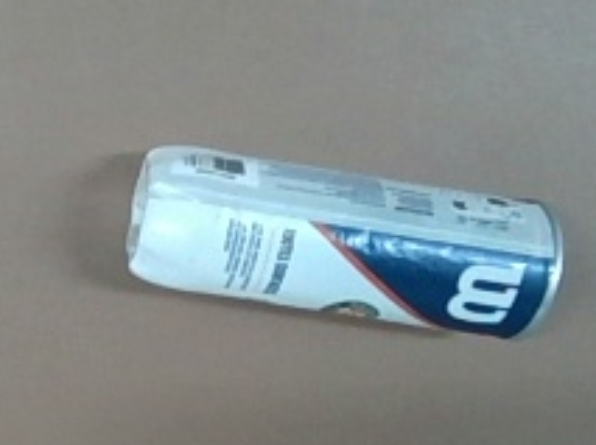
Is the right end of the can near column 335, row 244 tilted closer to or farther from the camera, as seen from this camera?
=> Farther from the camera.
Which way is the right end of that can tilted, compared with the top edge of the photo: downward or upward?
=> Downward.
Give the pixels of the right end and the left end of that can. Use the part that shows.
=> column 560, row 280 and column 132, row 212
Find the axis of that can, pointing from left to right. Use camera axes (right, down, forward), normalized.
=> [0.95, 0.17, 0.25]
